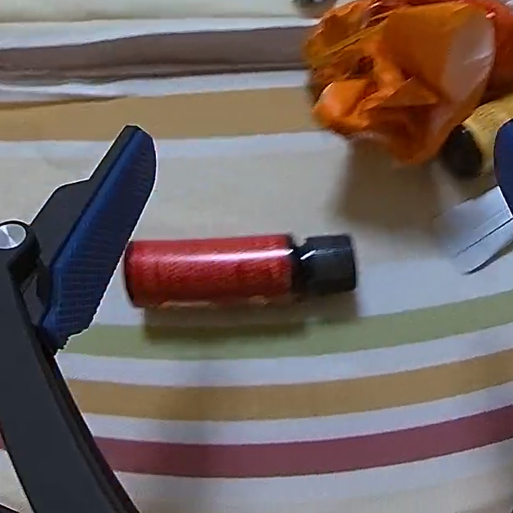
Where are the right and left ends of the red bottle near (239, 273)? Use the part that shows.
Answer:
(356, 259) and (122, 277)
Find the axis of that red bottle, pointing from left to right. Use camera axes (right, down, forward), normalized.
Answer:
(0.99, -0.11, -0.06)
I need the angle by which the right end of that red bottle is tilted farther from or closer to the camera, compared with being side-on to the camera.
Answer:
6 degrees closer to the camera
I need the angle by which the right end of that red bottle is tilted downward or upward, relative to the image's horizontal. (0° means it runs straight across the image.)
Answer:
4 degrees upward
